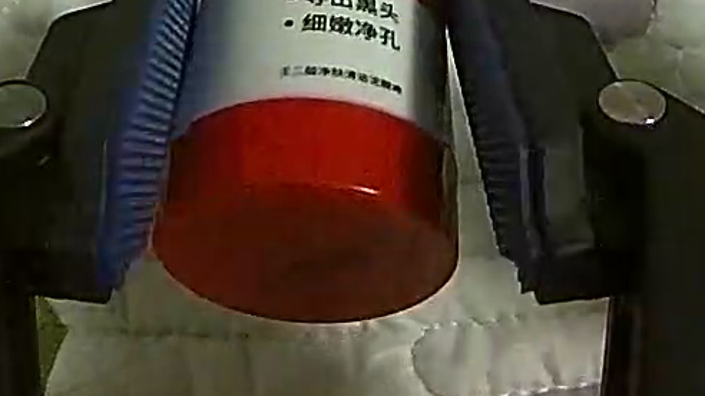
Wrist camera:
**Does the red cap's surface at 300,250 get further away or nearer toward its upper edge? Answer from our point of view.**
nearer

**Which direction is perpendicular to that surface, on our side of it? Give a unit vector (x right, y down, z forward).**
[-0.01, 0.84, -0.55]

